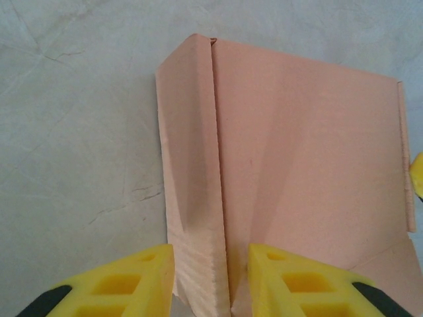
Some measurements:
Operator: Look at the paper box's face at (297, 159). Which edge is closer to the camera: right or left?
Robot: left
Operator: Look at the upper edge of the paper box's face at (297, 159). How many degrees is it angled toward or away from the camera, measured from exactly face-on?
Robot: 3 degrees away
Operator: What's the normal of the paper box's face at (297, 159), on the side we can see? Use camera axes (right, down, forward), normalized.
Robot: (0.54, -0.03, -0.84)
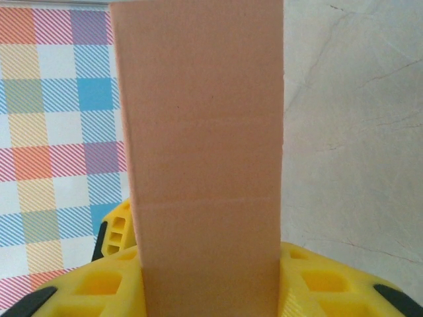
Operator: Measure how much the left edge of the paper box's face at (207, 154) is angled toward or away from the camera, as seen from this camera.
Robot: 2 degrees toward
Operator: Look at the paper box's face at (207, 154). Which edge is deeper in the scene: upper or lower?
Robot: lower
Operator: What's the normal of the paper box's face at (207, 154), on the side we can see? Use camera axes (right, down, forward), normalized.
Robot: (0.05, 0.20, -0.98)
